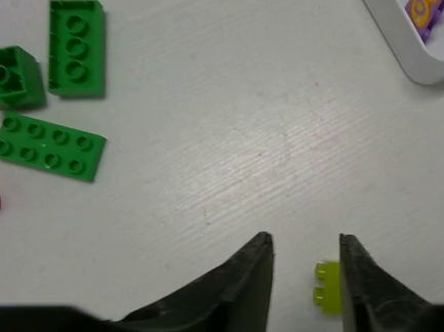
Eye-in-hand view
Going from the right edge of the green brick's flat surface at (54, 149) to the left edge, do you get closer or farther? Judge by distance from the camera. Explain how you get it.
Normal (right, down, forward): (-0.15, -0.15, -0.98)
Result: Farther.

